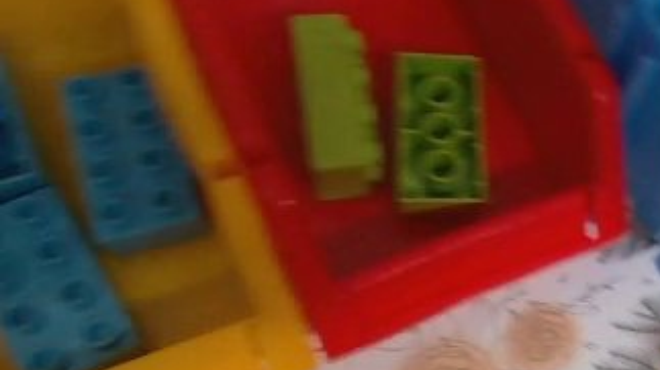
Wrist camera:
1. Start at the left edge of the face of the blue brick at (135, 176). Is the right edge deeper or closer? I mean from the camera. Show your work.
Normal (right, down, forward): [-0.09, -0.34, -0.94]
Result: Closer.
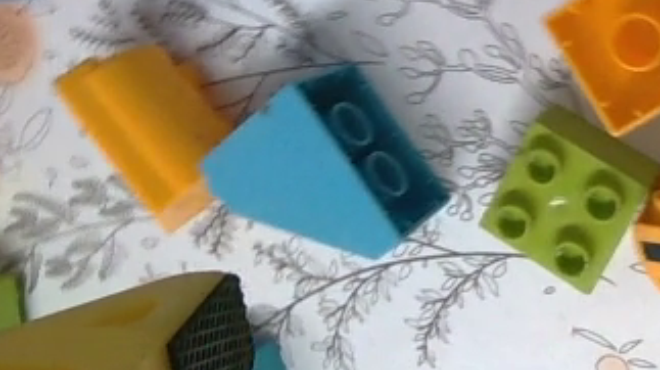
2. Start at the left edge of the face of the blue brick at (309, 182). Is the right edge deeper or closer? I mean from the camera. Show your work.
Normal (right, down, forward): [-0.51, 0.32, -0.80]
Result: Closer.
